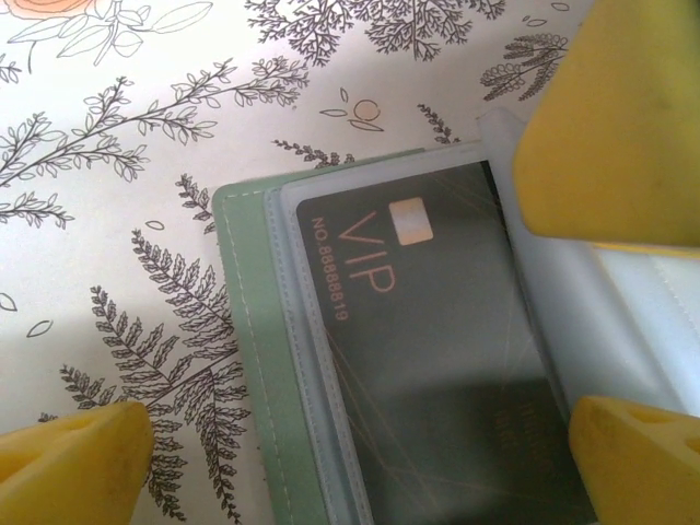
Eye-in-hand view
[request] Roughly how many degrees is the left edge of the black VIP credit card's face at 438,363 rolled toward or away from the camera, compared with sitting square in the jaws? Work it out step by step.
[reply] Normal (right, down, forward): x=0.02, y=-0.23, z=-0.97
Line between the fingertips: x=1.00, y=-0.02, z=-0.02
Result: 2° toward the camera
